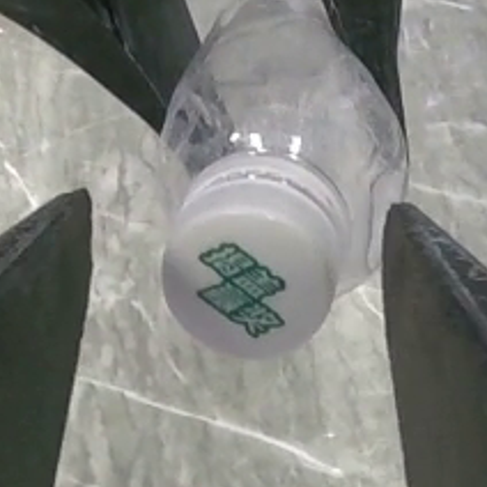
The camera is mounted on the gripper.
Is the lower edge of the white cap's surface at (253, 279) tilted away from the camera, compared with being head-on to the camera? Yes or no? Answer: yes
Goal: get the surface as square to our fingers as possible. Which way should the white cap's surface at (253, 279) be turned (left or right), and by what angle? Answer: turn it 9° right
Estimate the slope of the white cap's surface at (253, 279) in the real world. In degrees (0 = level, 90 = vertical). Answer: 45°
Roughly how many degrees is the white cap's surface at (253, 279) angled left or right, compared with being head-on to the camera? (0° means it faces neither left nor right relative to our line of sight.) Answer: 11° left
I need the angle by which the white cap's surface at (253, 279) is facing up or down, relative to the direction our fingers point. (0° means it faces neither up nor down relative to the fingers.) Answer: 33° up
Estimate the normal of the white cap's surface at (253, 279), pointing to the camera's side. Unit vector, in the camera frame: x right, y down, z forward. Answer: (-0.17, 0.43, -0.89)
